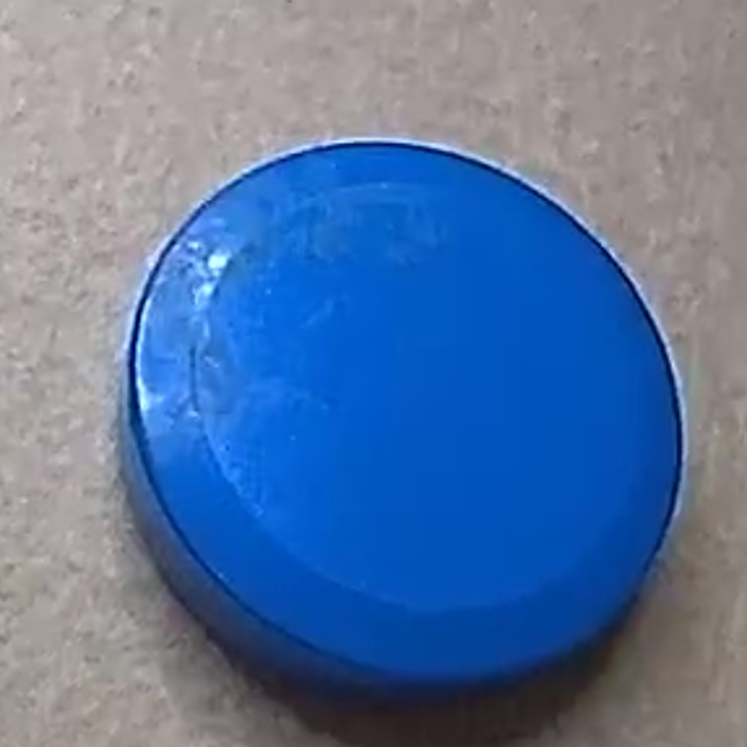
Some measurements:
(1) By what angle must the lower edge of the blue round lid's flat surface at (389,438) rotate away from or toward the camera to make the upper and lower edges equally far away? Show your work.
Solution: Normal (right, down, forward): (0.23, -0.41, -0.88)
Result: turn it away from the camera by 22°
